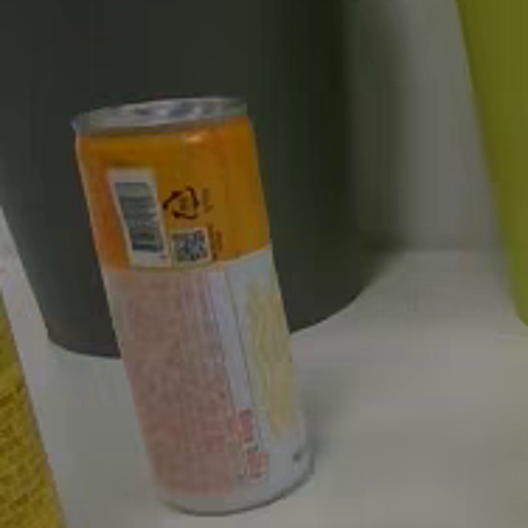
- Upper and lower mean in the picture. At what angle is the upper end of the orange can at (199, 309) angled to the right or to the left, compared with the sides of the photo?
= 11° left
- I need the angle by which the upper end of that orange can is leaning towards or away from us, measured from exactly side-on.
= 19° towards
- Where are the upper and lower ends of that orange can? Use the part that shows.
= (157, 101) and (239, 509)
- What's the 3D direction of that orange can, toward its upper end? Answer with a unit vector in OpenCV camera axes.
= [-0.14, -0.95, -0.28]
